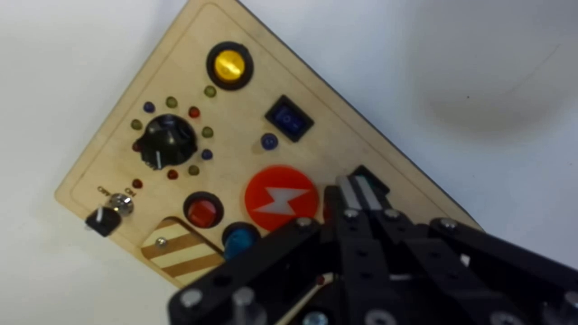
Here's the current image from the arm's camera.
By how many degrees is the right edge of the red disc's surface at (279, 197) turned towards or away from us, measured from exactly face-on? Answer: towards us by 6 degrees
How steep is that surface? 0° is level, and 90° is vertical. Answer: 3 degrees
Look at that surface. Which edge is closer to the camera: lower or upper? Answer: the upper edge
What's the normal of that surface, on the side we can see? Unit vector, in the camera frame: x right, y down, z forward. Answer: [-0.07, 0.28, -0.96]
